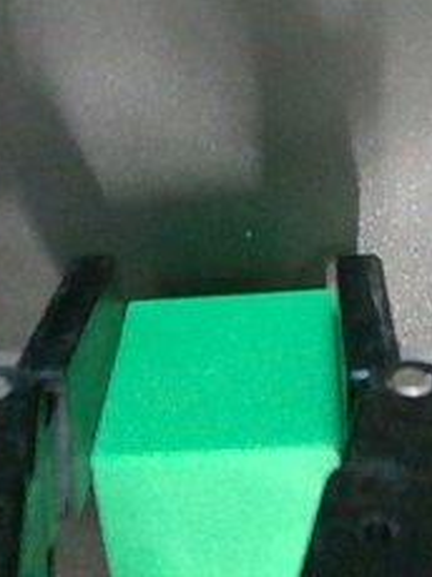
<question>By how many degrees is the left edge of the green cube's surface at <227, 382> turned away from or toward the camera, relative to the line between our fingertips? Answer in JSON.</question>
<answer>{"direction": "away", "degrees": 2}</answer>
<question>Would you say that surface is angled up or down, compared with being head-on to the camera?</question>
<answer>Up.</answer>
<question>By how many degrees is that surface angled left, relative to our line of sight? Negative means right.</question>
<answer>7</answer>
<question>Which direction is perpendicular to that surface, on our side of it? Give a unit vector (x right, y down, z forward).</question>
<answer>(-0.10, -0.75, -0.66)</answer>
